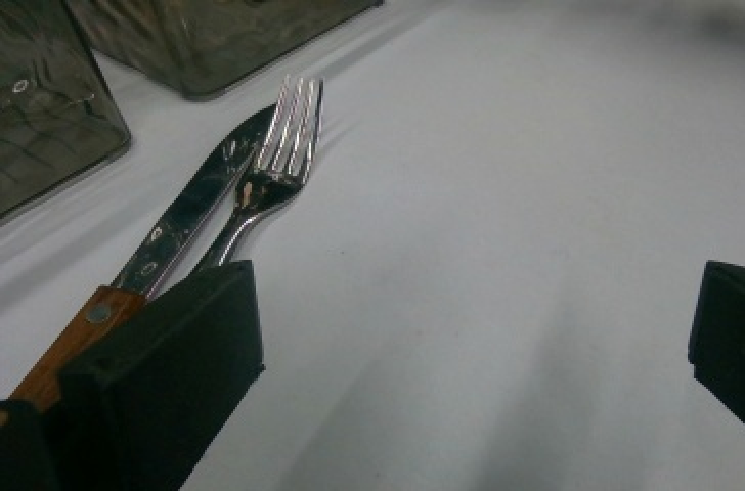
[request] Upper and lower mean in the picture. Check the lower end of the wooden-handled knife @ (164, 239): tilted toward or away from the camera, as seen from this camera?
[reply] Toward the camera.
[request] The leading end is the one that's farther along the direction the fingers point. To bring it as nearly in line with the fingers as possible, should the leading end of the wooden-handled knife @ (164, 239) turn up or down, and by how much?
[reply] Turn it down by 28 deg.
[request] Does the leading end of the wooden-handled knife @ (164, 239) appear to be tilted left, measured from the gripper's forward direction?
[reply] No.
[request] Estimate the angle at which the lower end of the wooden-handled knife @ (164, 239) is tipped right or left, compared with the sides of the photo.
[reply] Left by 39 deg.
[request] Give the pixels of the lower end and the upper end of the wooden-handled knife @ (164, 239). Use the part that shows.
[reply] (26, 406) and (272, 106)
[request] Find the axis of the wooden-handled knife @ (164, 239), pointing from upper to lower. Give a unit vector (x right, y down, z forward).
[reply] [-0.25, 0.71, -0.66]
